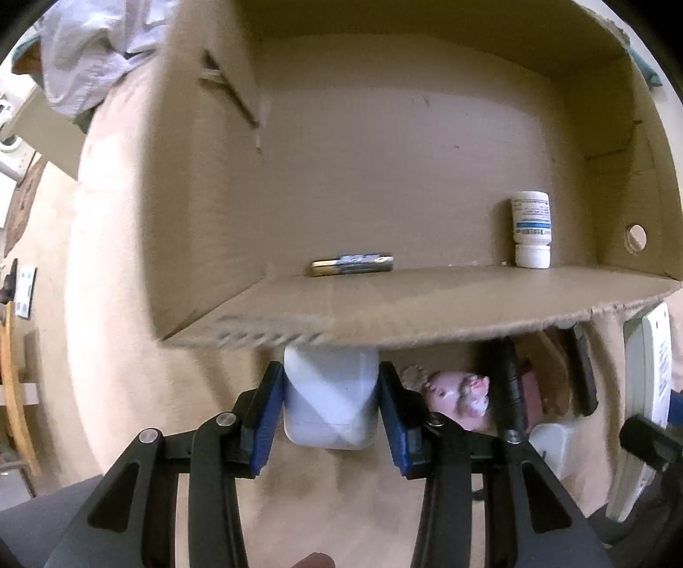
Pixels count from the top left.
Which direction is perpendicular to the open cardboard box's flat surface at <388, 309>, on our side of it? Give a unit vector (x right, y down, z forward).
[-0.04, -0.98, -0.18]
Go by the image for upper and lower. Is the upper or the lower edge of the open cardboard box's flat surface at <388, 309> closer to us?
lower
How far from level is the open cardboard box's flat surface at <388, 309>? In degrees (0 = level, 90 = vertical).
66°
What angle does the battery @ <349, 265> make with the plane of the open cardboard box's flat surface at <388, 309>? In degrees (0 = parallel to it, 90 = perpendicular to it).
2°
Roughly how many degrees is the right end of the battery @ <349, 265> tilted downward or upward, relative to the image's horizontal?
5° up
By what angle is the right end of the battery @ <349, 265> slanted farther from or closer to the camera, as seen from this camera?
3° farther
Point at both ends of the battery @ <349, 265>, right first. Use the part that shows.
<393, 261> and <305, 269>
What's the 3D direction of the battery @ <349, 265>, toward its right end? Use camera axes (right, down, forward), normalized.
[1.00, -0.09, 0.02]
